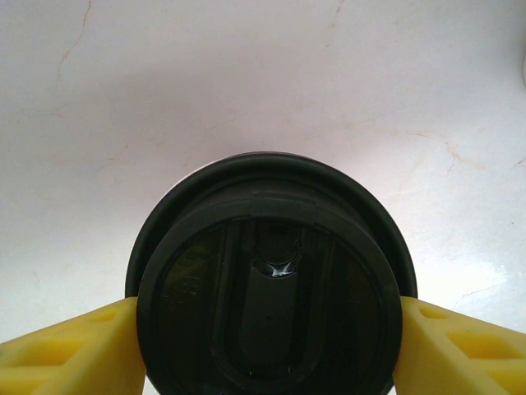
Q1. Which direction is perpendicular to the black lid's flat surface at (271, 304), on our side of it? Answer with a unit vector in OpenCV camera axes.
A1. x=-0.02, y=0.10, z=-0.99

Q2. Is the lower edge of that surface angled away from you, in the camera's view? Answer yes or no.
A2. yes

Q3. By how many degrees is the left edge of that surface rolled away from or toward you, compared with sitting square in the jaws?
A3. 0°

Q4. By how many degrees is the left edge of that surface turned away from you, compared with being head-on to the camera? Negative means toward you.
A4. 0

